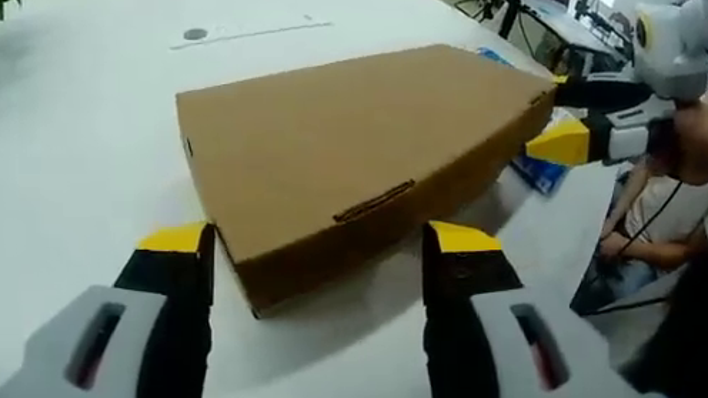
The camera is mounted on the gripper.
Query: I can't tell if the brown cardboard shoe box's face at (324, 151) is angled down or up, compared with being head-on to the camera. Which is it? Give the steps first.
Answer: Normal (right, down, forward): (0.11, -0.70, -0.71)
Result: up
